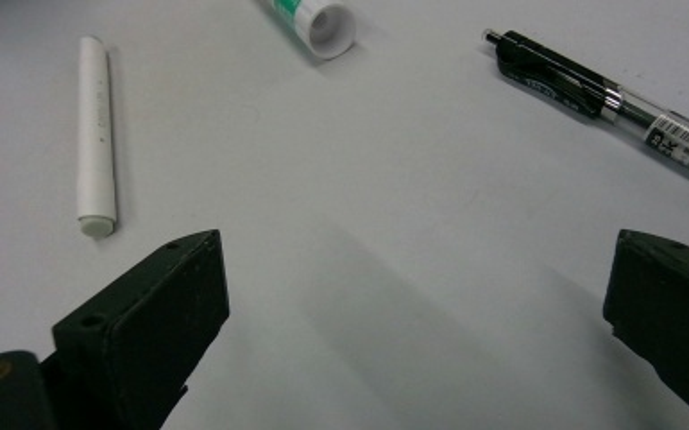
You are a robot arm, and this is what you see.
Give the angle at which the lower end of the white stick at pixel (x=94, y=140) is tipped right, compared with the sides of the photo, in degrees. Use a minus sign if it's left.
1
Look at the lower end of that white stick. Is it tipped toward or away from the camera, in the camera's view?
Toward the camera.
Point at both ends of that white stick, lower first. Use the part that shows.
(x=97, y=235) and (x=92, y=37)
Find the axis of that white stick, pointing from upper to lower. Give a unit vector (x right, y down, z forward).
(0.36, 0.73, -0.58)
